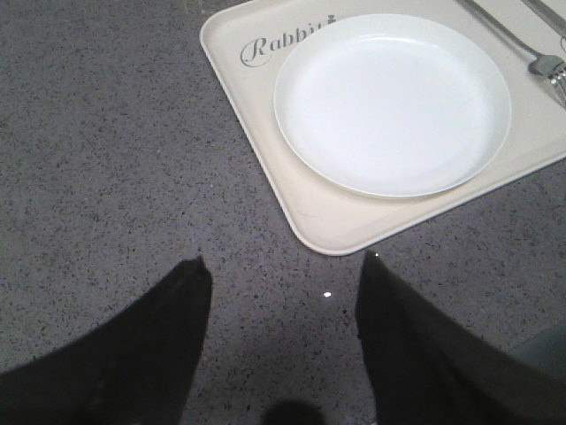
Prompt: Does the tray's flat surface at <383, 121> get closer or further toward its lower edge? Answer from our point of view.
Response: Closer

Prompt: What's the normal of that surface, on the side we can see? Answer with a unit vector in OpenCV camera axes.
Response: (-0.07, -0.43, -0.90)

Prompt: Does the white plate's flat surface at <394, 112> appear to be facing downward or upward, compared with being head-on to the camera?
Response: Upward

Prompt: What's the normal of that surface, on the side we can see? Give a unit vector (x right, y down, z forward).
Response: (-0.06, -0.43, -0.90)

